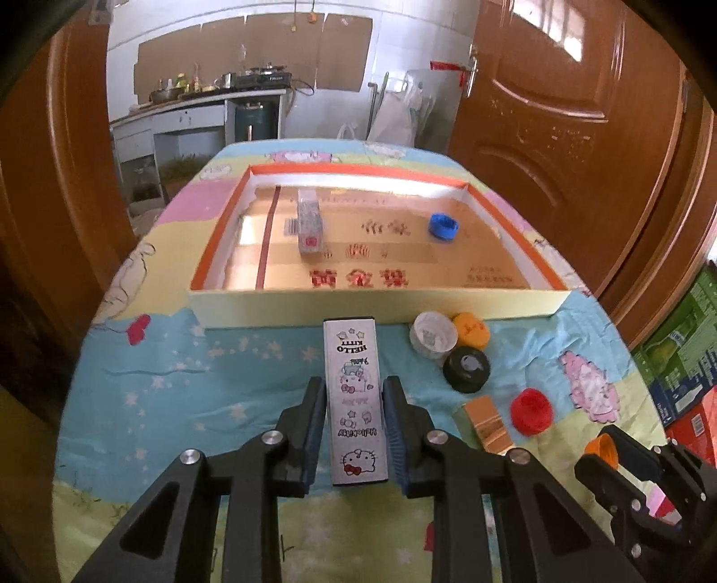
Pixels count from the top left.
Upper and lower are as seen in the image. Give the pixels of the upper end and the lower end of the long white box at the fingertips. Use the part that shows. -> (350,317) and (360,484)
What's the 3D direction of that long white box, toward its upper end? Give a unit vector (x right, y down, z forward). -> x=-0.07, y=-0.83, z=0.55
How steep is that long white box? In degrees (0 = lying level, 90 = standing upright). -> 11°
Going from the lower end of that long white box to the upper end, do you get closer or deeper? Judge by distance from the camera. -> deeper
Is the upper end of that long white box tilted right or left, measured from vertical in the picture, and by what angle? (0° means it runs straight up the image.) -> 4° left
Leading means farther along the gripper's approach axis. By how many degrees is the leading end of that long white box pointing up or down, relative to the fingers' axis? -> 45° up
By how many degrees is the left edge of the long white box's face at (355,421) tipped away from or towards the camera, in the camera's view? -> 8° towards
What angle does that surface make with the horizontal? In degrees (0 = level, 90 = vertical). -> 10°
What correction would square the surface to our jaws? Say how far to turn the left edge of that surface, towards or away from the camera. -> turn it 7° away from the camera
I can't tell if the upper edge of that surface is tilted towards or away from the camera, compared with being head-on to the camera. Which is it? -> away
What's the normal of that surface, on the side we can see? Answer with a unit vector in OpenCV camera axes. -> x=0.14, y=-0.58, z=-0.80
